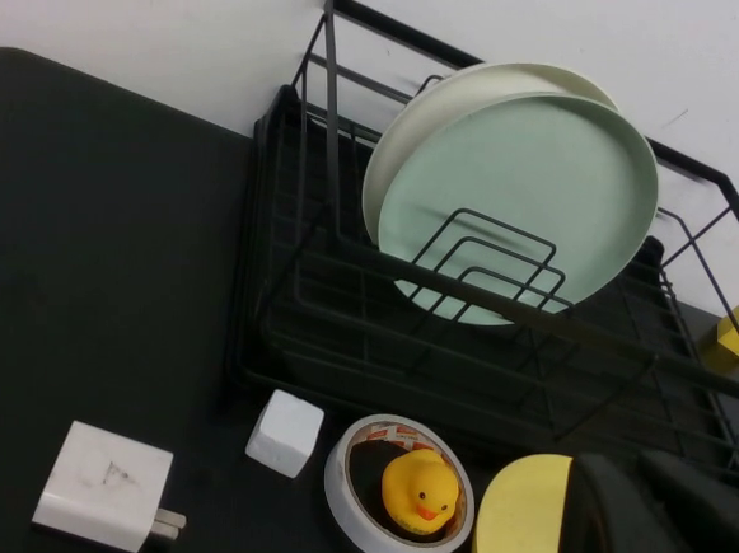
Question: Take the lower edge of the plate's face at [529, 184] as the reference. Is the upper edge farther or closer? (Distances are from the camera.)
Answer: closer

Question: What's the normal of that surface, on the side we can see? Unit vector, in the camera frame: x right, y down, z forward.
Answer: (0.03, 0.61, -0.79)

